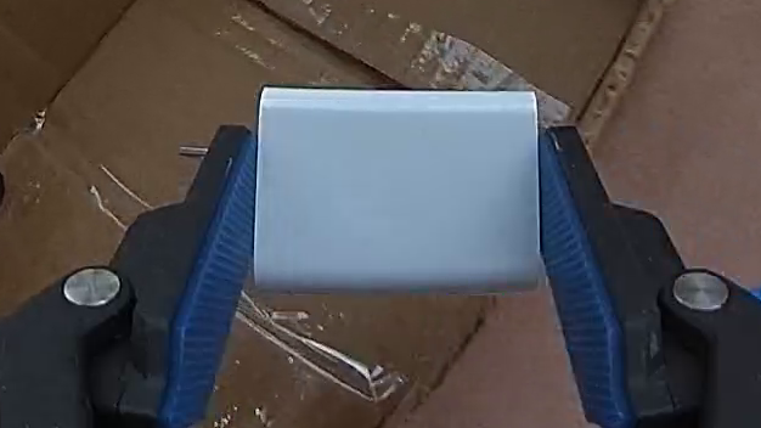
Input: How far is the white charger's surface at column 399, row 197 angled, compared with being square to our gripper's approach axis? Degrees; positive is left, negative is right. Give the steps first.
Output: Normal (right, down, forward): [-0.01, -0.05, -1.00]
Fingers: [0.01, -0.57, 0.82]
Result: 0
